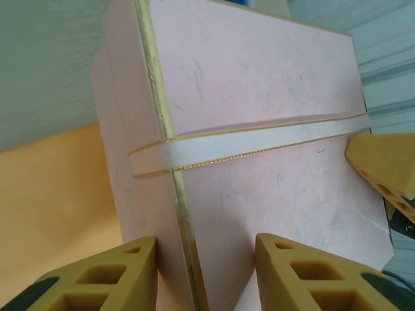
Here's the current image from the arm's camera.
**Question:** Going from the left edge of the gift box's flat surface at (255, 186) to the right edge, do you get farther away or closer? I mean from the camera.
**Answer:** Farther away.

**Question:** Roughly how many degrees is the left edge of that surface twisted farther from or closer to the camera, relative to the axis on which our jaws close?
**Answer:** Closer by 37°.

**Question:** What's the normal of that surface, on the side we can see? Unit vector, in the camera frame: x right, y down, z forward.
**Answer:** [0.60, -0.07, -0.79]

